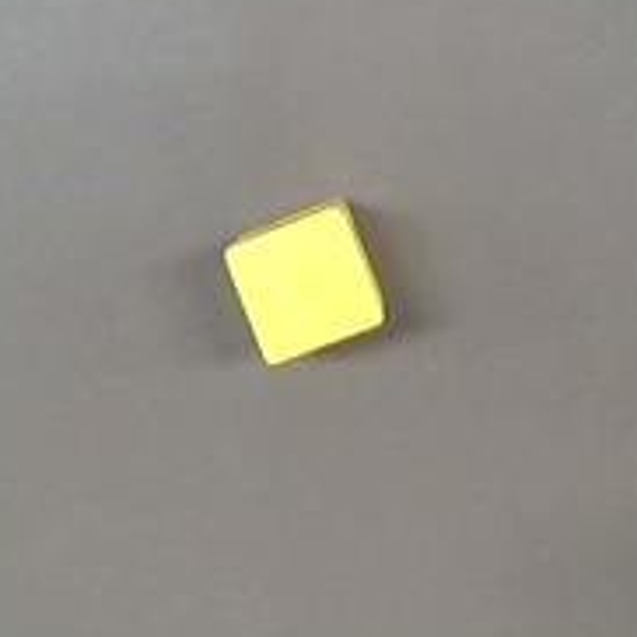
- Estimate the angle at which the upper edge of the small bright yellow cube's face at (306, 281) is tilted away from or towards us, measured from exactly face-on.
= 7 degrees towards.
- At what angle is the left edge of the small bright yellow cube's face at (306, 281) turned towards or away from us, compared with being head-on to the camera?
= 4 degrees away.
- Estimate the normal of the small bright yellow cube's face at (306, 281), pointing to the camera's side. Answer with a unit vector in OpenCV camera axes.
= (-0.06, 0.15, -0.99)
